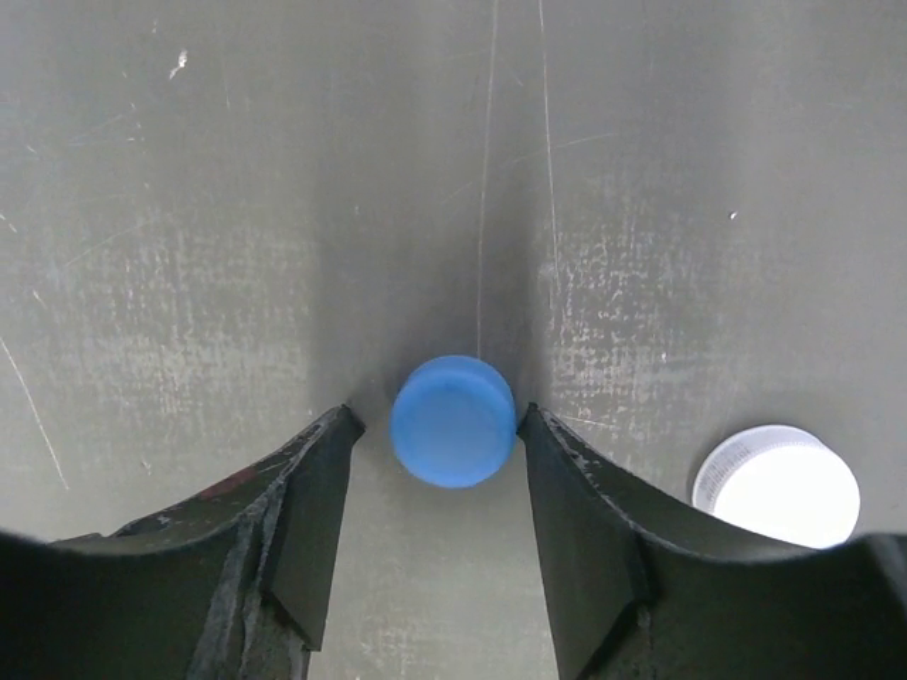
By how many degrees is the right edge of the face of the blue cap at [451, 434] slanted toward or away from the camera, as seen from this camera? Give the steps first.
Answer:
Normal (right, down, forward): x=-0.03, y=0.24, z=-0.97
Result: 2° toward the camera.
